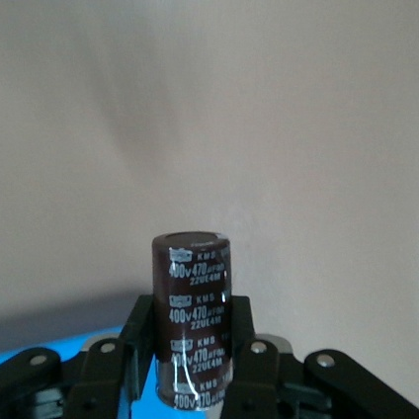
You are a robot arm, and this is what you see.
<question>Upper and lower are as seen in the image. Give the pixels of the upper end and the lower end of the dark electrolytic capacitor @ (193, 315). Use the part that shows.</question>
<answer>(191, 231) and (195, 409)</answer>
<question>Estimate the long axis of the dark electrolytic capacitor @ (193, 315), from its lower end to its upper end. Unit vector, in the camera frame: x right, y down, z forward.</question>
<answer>x=-0.02, y=-0.99, z=-0.14</answer>
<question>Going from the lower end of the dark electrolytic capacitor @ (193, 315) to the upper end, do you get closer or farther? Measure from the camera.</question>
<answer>closer</answer>
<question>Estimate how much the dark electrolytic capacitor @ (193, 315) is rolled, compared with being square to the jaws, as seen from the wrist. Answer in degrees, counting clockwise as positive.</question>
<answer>0</answer>
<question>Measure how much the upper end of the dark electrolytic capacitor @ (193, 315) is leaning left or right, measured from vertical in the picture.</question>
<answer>1° left</answer>
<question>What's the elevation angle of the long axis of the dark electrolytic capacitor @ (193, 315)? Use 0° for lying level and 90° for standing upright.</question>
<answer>9°</answer>
